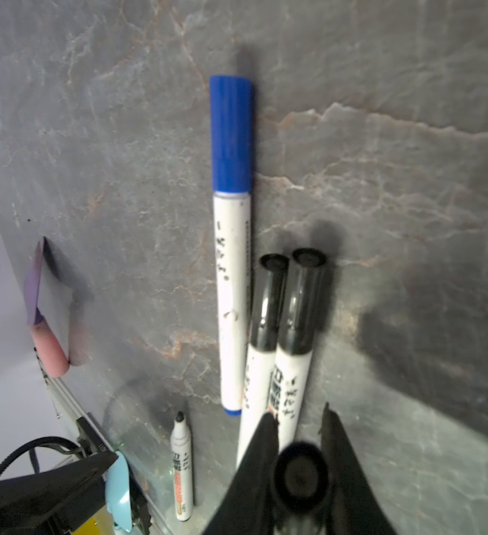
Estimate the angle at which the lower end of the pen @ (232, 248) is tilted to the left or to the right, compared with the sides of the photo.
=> right by 1°
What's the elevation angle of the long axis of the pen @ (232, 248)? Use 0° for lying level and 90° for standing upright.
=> 1°
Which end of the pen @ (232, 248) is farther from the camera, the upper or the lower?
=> lower
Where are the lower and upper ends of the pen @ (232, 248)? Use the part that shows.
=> (234, 415) and (230, 76)
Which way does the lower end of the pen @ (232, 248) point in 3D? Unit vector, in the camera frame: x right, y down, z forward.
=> x=0.00, y=0.90, z=0.44
